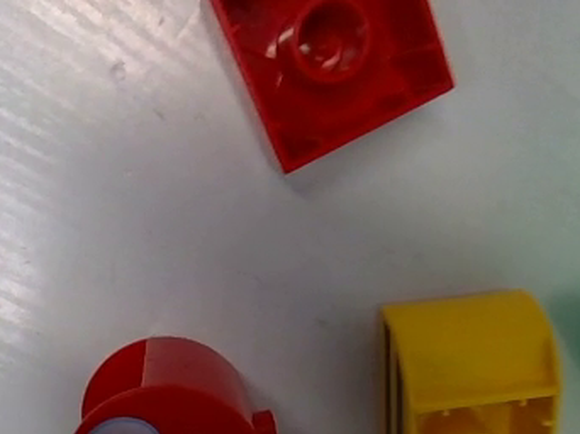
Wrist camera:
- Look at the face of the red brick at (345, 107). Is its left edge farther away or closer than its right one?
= closer
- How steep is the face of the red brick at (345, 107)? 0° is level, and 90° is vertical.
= 2 degrees
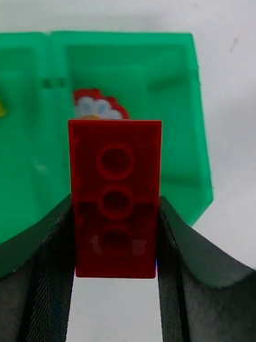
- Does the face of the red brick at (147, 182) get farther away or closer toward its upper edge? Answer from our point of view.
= closer
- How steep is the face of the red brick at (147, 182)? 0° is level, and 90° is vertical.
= 25 degrees
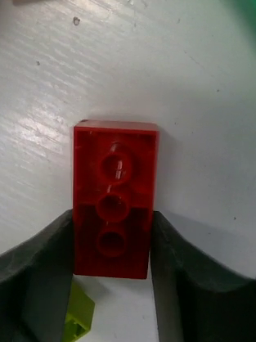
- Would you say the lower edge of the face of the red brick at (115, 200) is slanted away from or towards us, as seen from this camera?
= away from us
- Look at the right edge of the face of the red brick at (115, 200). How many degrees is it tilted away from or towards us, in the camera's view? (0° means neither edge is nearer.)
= 5 degrees towards us
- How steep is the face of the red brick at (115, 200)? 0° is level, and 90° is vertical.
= 3 degrees
